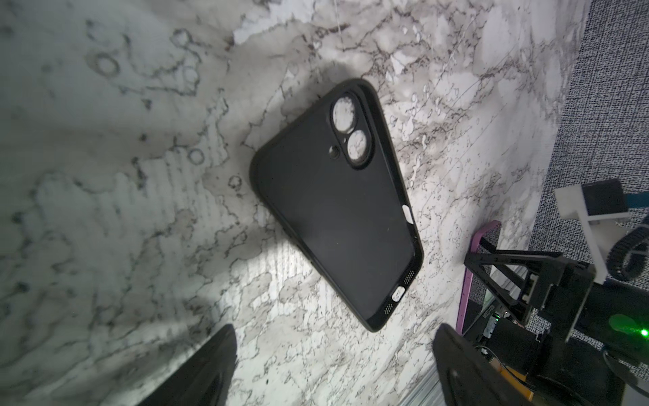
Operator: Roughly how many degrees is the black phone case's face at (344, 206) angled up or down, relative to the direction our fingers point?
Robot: Up by 10 degrees.
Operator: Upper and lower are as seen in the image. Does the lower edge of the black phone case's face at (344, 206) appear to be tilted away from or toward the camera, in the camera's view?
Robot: Away.
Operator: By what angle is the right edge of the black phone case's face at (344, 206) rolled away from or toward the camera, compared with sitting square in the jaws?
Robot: Away by 38 degrees.
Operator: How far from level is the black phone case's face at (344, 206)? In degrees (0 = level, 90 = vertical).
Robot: 0 degrees.
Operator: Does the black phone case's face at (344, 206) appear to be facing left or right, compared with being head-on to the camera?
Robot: Right.
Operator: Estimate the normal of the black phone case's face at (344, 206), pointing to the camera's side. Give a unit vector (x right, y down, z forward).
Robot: (0.59, 0.20, -0.78)
